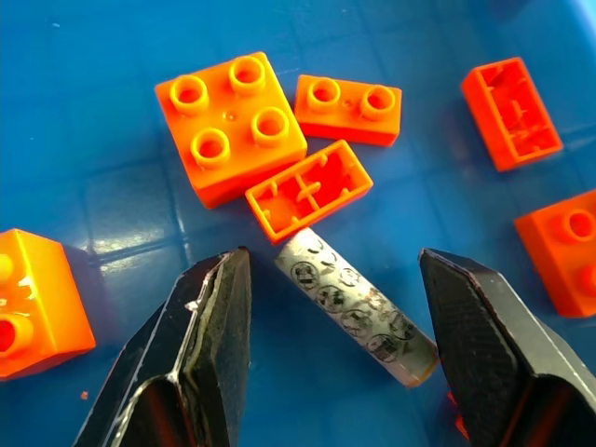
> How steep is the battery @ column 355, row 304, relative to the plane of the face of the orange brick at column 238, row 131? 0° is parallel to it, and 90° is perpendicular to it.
1°
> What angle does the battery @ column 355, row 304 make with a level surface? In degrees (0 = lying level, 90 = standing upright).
2°
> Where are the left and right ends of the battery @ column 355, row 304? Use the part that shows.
column 287, row 242 and column 430, row 374
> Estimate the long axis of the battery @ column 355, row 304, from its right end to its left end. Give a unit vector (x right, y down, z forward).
[-0.74, -0.67, 0.07]
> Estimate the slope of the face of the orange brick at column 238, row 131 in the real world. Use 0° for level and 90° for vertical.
1°
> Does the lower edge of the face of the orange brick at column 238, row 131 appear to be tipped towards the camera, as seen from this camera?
Yes
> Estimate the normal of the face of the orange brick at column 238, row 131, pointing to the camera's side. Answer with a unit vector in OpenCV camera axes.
[0.09, -0.23, -0.97]
